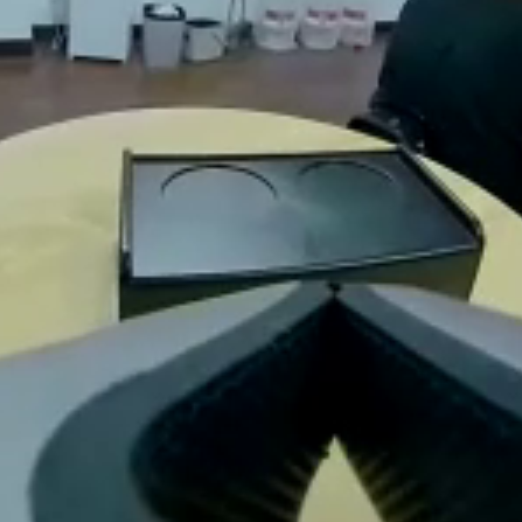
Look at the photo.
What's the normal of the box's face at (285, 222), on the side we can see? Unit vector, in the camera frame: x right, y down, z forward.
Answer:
[0.10, -0.75, -0.65]
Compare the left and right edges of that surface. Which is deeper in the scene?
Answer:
right
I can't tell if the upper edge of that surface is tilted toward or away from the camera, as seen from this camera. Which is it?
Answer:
away
